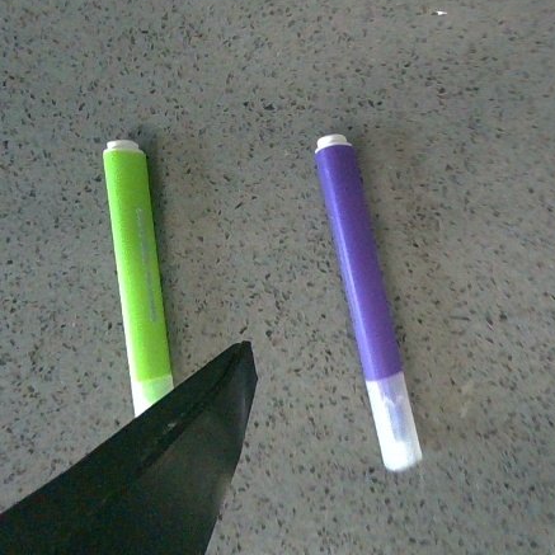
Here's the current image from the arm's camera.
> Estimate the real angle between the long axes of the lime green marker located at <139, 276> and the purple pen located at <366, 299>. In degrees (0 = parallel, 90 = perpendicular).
5 deg
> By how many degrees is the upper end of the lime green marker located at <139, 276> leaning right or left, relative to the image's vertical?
6 deg left
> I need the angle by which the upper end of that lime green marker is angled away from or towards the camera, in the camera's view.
4 deg away
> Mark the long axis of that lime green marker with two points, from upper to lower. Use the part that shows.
<124, 140> and <154, 411>
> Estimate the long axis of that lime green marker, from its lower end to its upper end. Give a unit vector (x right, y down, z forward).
(-0.13, -0.99, 0.04)
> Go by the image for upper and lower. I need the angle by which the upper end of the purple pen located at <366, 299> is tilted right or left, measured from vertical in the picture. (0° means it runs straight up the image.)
12 deg left
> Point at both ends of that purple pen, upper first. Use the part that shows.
<330, 135> and <404, 469>
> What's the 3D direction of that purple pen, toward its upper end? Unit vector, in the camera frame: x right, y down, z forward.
(-0.21, -0.98, 0.04)
